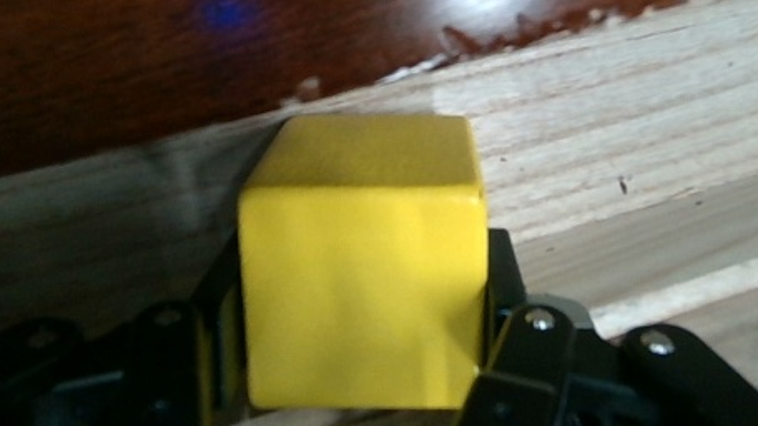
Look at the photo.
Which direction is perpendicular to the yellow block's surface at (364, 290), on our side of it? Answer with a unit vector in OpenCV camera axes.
(-0.06, 0.35, -0.94)
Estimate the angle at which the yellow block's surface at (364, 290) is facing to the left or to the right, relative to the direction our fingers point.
0 degrees.
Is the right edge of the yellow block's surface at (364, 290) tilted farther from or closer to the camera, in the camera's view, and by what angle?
Closer by 5 degrees.
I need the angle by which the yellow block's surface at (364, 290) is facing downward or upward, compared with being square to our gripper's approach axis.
Up by 2 degrees.
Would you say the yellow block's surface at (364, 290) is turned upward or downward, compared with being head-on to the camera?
Down.
